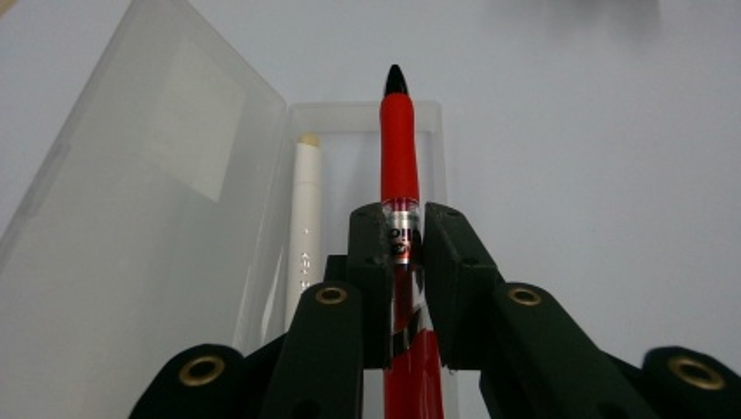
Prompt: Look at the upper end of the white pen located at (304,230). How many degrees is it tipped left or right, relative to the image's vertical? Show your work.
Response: Ends: upper (311,134); lower (297,329)
Result: right by 4°

